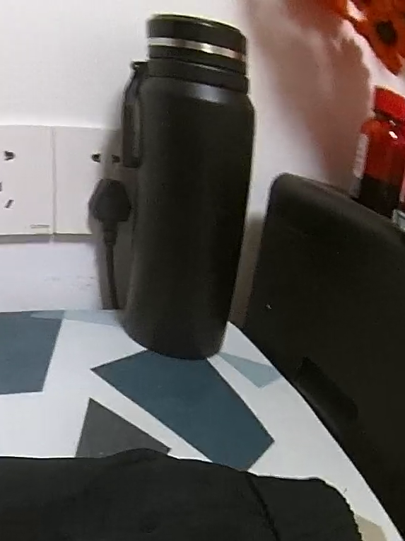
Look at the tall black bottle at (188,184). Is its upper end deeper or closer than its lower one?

Closer.

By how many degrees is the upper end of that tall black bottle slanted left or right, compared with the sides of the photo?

0°.

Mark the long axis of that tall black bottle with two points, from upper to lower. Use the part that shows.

(176,15) and (178,357)

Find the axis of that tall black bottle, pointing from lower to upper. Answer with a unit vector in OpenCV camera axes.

(0.12, -0.95, -0.29)

